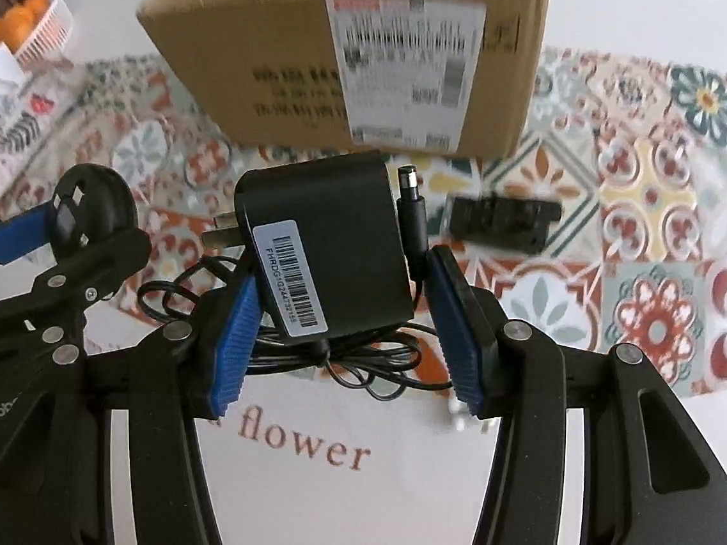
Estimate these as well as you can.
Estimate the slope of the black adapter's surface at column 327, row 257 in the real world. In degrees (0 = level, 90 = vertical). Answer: 31 degrees.
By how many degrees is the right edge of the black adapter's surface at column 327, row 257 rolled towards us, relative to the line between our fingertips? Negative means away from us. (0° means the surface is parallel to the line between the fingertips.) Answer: -1
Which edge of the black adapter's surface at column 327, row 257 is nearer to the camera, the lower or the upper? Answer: Upper.
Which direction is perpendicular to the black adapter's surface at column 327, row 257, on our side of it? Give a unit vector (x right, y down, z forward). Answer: x=0.07, y=0.24, z=-0.97
